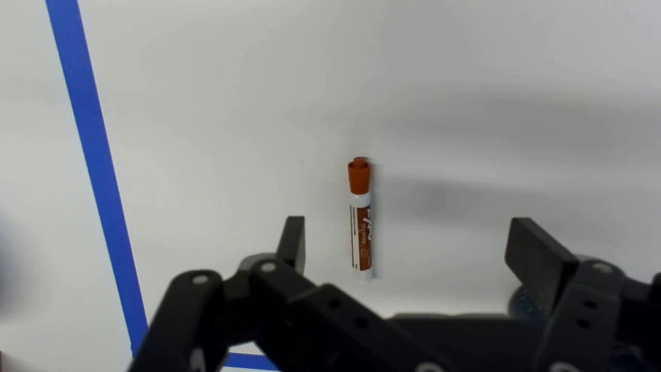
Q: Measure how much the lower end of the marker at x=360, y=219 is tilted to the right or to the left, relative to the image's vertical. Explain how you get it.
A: Ends: lower x=363, y=283; upper x=358, y=157
Result: right by 2°
